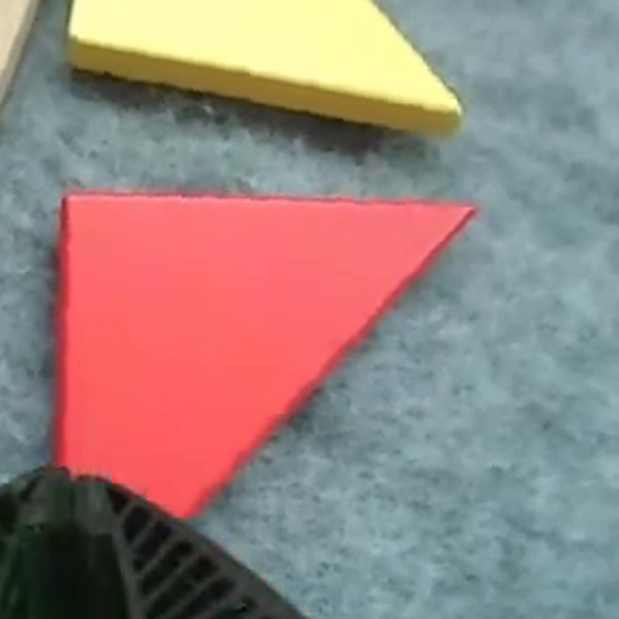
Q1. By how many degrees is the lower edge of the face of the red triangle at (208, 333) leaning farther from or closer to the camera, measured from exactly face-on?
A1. closer to the camera by 16°

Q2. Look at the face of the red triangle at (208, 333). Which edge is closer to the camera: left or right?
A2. the left edge

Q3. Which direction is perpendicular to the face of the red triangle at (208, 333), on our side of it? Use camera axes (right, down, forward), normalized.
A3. x=0.28, y=-0.30, z=-0.91

